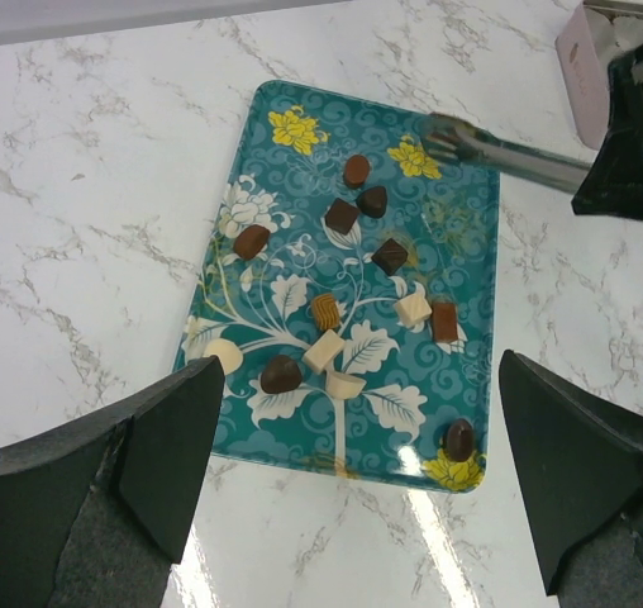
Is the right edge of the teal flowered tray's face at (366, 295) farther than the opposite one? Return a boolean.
True
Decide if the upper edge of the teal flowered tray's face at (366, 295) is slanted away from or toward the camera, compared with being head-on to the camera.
Away
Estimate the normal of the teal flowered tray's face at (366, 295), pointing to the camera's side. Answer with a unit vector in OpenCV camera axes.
[0.09, -0.35, -0.93]
